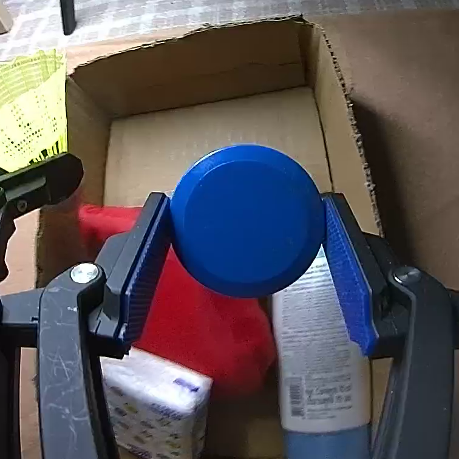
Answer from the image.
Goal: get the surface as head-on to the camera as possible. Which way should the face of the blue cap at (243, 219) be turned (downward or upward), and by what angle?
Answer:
turn it up by 8 deg
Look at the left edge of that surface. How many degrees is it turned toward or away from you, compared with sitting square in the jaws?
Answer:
away by 1 deg
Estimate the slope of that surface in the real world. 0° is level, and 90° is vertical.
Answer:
25 deg
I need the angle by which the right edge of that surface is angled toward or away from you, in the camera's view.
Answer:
toward by 1 deg
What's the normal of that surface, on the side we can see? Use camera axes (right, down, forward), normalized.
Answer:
x=-0.05, y=0.17, z=-0.98
